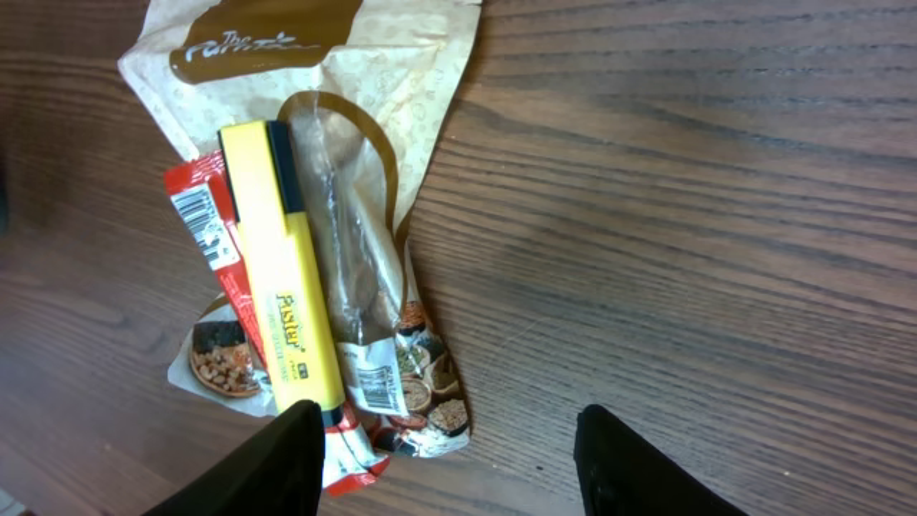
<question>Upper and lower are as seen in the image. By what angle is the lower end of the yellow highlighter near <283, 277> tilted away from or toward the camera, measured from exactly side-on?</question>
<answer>Away from the camera by 9 degrees.</answer>
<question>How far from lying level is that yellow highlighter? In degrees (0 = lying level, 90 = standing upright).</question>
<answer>1 degree.</answer>
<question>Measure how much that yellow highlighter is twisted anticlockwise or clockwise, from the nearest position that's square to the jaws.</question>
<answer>Anticlockwise by 8 degrees.</answer>
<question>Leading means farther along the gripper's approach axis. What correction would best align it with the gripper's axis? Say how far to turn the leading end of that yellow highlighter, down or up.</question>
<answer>Turn it down by 75 degrees.</answer>
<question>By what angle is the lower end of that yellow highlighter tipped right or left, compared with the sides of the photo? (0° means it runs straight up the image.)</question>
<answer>Right by 11 degrees.</answer>
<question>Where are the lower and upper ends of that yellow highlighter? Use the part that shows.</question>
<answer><314, 429> and <252, 122></answer>
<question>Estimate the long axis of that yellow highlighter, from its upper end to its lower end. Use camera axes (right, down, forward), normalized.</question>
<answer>x=0.13, y=0.98, z=0.17</answer>
